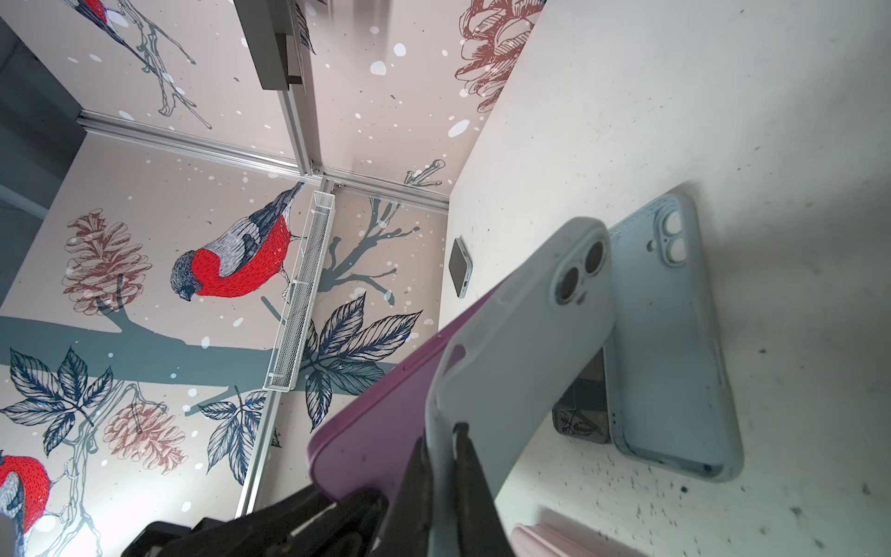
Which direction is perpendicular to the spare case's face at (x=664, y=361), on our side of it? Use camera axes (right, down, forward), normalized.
x=-0.96, y=-0.16, z=-0.21
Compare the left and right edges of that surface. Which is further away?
left
